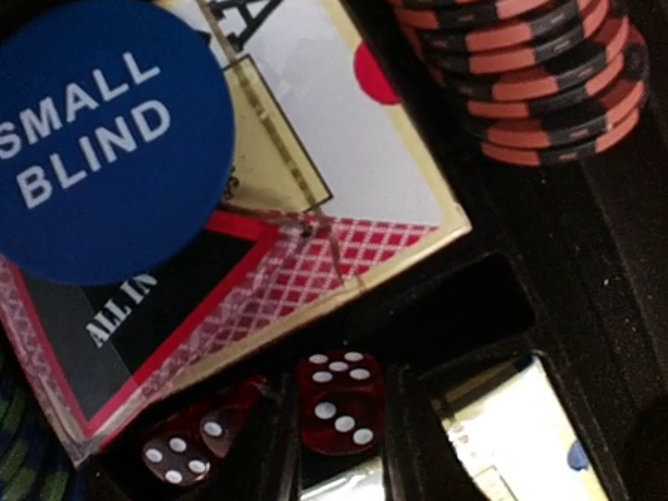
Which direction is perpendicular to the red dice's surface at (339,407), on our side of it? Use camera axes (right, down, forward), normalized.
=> [0.08, 0.07, -0.99]
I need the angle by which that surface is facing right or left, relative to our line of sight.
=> right by 6 deg
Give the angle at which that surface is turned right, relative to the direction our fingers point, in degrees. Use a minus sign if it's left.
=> 7
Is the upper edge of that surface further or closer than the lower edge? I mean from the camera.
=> closer
